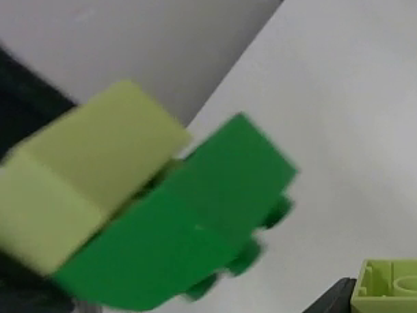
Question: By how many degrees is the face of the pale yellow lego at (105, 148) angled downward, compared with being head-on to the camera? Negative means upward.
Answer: -33

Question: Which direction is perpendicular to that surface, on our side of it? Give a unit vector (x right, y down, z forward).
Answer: x=0.46, y=-0.50, z=-0.74

